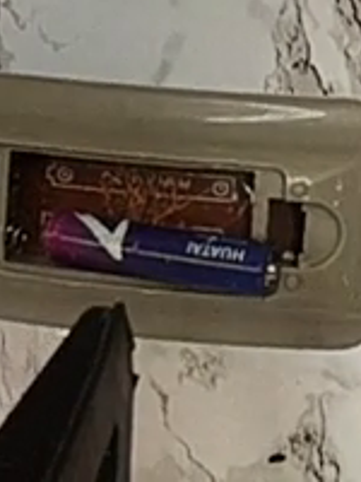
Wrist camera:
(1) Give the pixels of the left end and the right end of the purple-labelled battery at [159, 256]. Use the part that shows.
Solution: [43, 233] and [276, 274]
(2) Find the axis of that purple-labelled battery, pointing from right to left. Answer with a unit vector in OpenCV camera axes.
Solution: (-0.98, -0.17, 0.10)
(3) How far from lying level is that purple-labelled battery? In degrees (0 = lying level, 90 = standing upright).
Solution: 16°
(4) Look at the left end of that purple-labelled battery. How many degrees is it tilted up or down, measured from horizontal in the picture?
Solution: Up by 10°
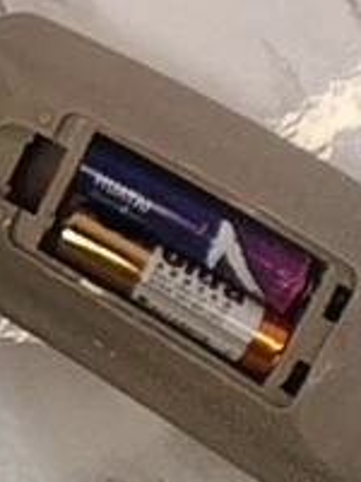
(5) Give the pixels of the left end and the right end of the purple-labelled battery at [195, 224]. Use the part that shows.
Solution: [81, 164] and [307, 286]
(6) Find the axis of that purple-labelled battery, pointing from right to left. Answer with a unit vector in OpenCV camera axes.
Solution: (-0.89, -0.46, 0.00)
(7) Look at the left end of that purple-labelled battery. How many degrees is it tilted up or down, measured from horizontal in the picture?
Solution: Up by 28°
